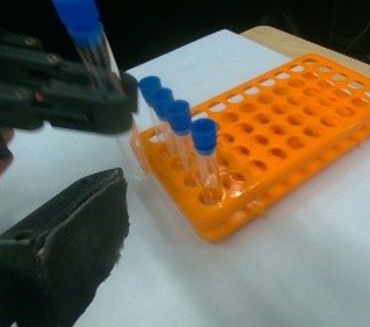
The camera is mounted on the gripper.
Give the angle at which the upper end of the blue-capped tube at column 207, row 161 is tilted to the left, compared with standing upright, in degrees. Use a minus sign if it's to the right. -3
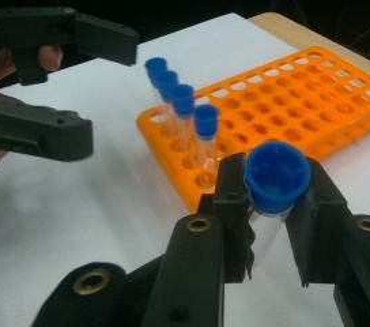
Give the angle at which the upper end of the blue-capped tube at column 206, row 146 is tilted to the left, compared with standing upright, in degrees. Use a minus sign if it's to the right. -3
